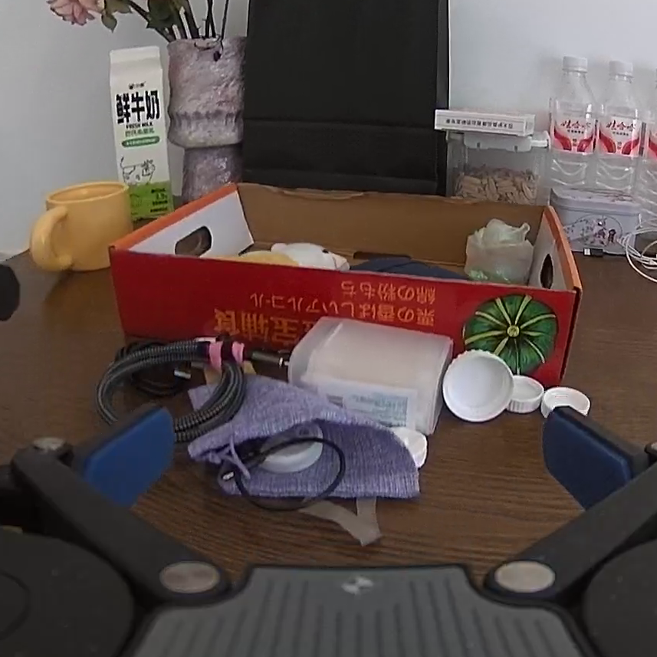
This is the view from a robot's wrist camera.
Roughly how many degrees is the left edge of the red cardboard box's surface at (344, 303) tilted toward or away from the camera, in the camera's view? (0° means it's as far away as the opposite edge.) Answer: 16° away
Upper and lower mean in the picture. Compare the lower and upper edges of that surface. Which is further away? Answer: Lower
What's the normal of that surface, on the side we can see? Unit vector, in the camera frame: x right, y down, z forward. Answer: [-0.27, 0.47, -0.84]
